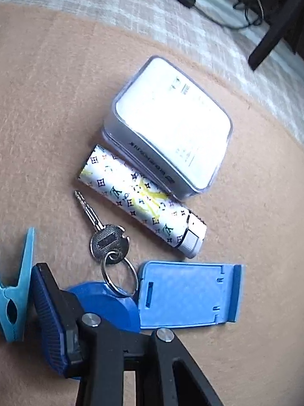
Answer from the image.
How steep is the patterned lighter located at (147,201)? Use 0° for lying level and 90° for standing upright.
0°.
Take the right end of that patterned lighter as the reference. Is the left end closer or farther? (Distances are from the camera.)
Closer.
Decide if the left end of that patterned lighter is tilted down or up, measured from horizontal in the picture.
Up.
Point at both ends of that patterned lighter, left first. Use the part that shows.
(87,160) and (202,246)
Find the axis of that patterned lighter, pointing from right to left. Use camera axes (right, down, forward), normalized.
[-0.80, -0.54, -0.26]
